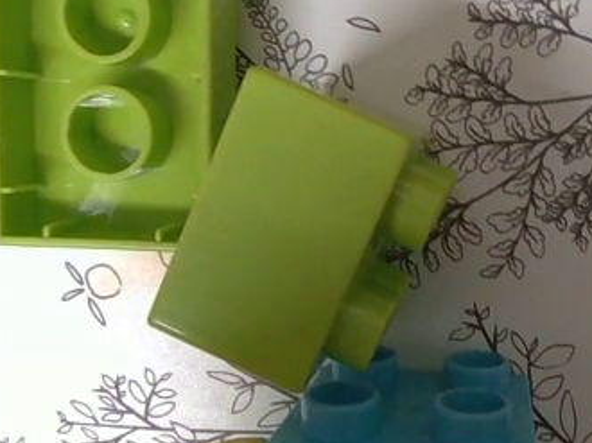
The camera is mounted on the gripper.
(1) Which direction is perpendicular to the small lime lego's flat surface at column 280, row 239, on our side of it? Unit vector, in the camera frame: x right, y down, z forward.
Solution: x=-0.27, y=0.14, z=-0.95
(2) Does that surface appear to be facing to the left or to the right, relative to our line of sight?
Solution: To the left
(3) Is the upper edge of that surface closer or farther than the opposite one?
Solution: Closer
